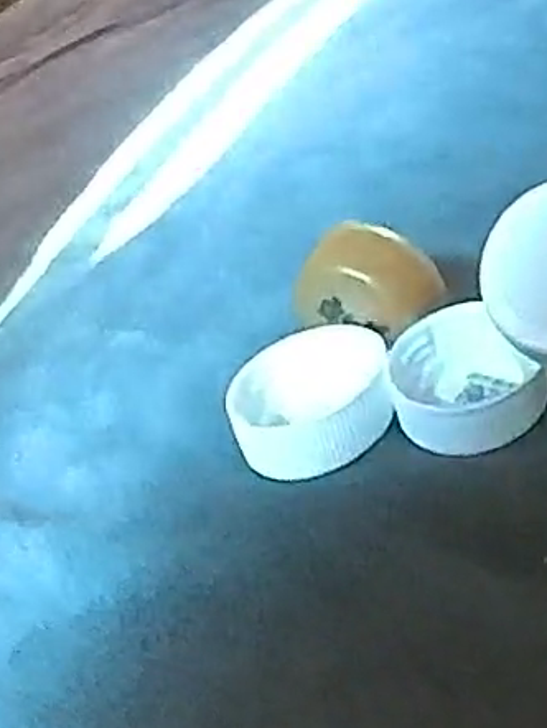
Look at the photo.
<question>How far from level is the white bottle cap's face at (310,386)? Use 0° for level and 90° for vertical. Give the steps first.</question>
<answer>Normal (right, down, forward): [-0.40, -0.53, -0.75]
Up: [-0.36, -0.80, -0.48]
Result: 22°</answer>
